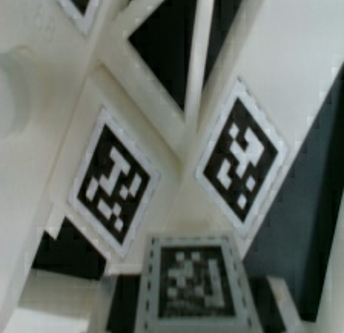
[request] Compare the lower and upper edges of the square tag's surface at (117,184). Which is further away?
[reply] The lower edge.
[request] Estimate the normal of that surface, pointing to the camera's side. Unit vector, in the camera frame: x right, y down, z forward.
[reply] (0.04, 0.32, -0.95)
